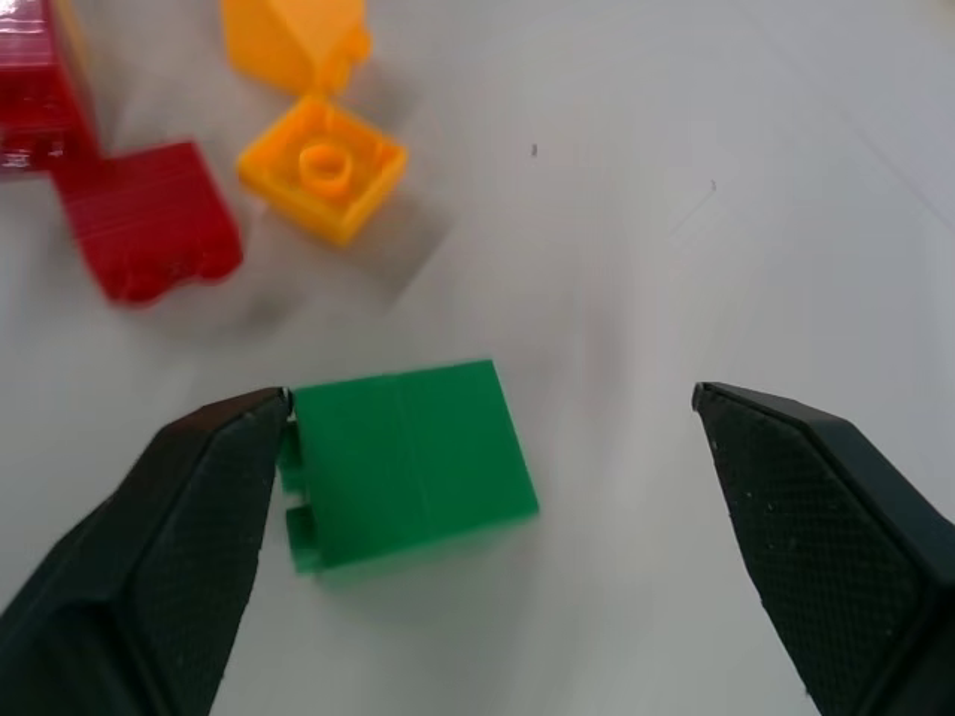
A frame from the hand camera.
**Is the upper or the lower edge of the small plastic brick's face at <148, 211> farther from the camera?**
upper

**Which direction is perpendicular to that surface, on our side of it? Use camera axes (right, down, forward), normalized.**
(0.21, -0.39, -0.90)

